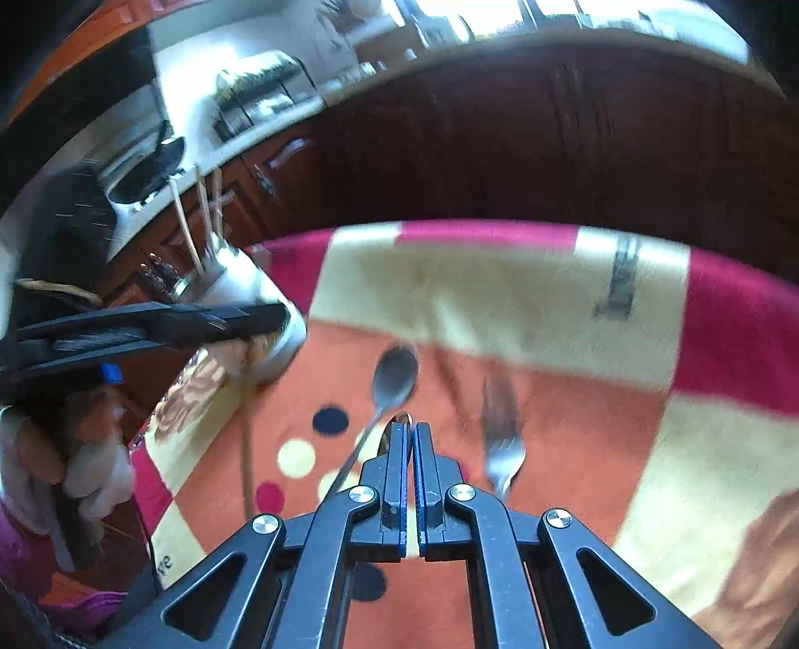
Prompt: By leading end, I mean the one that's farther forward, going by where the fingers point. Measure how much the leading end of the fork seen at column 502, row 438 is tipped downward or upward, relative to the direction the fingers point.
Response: 38 degrees upward

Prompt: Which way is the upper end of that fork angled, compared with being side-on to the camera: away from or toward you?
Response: Away from me

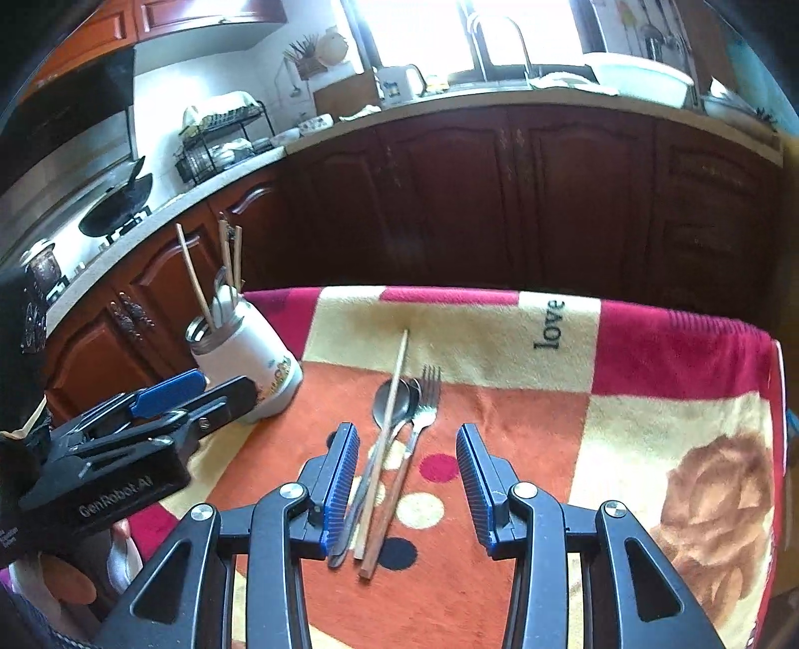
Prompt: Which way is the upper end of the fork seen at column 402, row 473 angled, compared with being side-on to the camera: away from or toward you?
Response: Away from me

